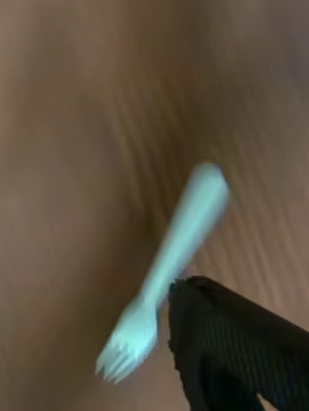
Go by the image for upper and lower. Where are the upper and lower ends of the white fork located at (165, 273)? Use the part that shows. (217, 166) and (110, 382)
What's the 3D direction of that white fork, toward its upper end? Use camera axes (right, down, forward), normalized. x=0.43, y=-0.90, z=0.11
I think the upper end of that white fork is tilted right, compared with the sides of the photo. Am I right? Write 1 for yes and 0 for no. 1
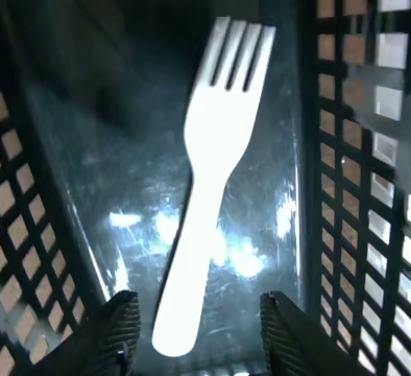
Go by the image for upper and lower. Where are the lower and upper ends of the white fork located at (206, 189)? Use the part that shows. (173, 357) and (238, 20)
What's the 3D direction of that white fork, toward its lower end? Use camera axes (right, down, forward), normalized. x=-0.17, y=0.90, z=0.41
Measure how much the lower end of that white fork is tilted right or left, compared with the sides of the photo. 11 deg left
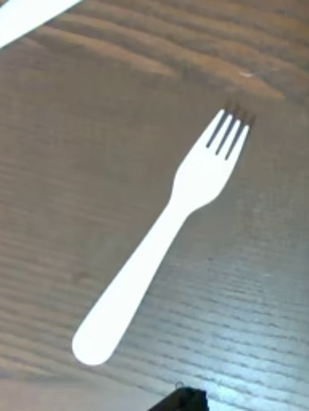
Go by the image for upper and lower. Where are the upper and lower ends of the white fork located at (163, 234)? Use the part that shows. (239, 119) and (80, 360)
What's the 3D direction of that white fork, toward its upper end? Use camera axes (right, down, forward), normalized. x=0.52, y=-0.83, z=-0.17
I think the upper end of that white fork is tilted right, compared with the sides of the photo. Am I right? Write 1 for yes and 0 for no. 1
